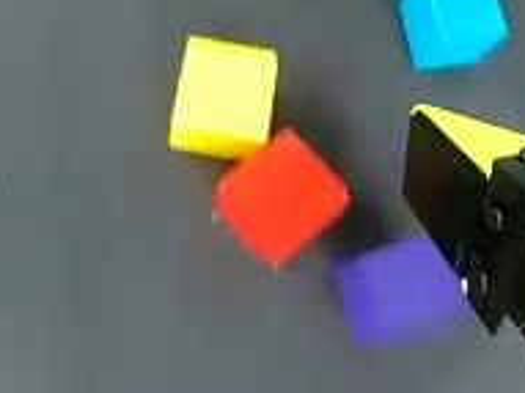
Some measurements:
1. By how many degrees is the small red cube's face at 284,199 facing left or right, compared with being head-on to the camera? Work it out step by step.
Normal (right, down, forward): [0.14, -0.15, -0.98]
Result: Right by 10°
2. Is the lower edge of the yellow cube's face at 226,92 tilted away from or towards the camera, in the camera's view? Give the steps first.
Normal (right, down, forward): [0.13, -0.14, -0.98]
Result: Towards the camera
